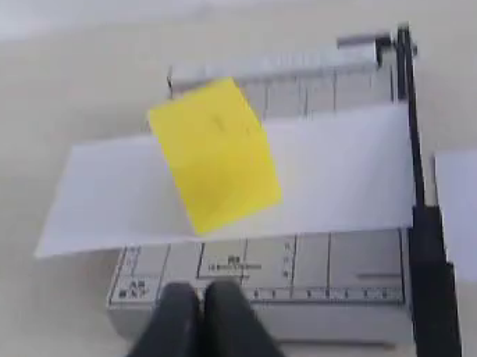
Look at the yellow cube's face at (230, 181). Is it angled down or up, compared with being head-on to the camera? Down.
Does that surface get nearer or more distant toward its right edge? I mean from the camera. More distant.
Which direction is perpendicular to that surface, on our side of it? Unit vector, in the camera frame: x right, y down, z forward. (0.34, 0.60, -0.72)
